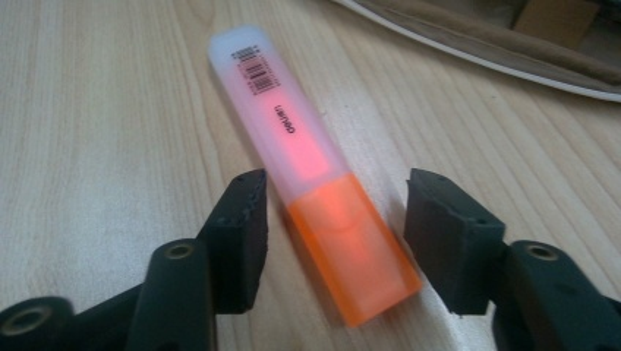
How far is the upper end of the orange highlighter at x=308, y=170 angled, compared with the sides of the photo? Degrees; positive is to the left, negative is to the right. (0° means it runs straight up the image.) 30
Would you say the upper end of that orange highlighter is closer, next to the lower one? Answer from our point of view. no
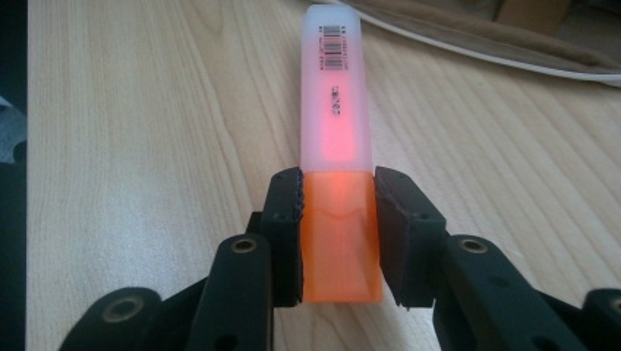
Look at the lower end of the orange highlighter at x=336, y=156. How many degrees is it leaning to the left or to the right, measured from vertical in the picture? to the right by 3°
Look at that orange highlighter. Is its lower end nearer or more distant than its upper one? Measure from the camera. nearer
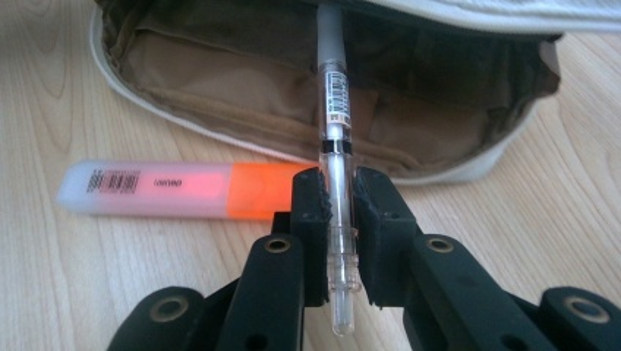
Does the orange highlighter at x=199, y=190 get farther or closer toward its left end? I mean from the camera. farther
